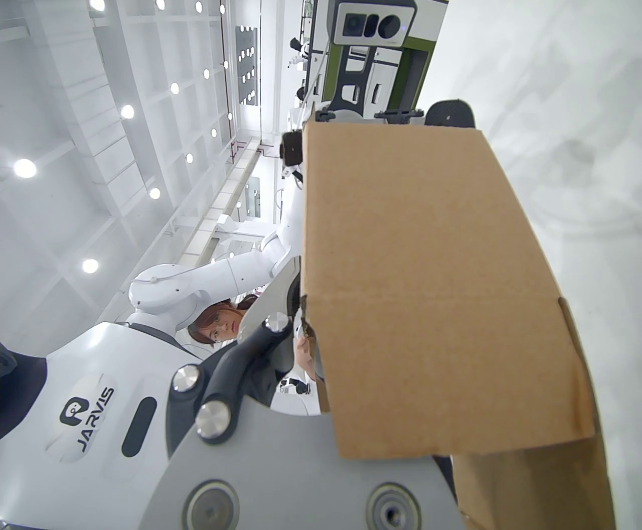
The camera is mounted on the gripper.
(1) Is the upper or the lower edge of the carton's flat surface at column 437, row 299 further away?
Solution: the upper edge
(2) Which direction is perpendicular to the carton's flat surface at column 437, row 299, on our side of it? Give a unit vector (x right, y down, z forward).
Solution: x=0.05, y=-0.42, z=-0.91
